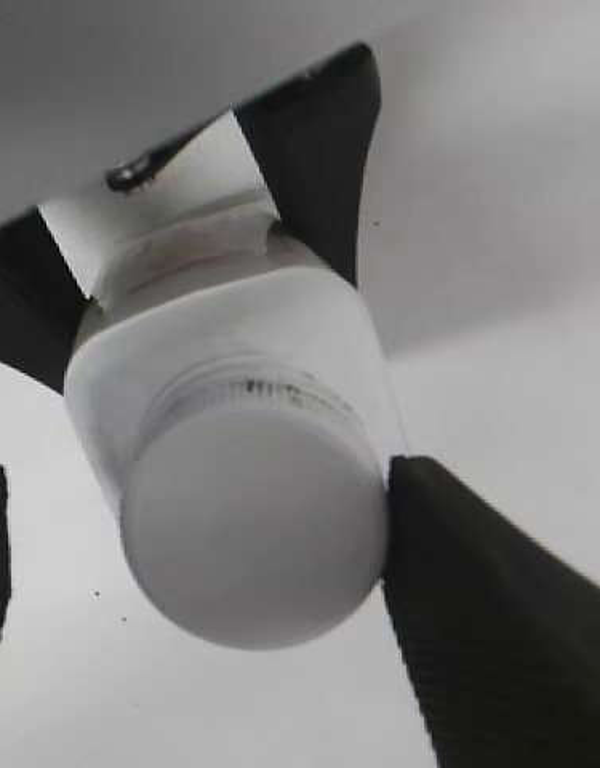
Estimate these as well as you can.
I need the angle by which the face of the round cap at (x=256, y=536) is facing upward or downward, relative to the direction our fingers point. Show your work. Normal (right, down, forward): x=0.10, y=0.30, z=-0.95
Fingers: x=-0.13, y=-0.45, z=0.88
Result: 9 degrees up.
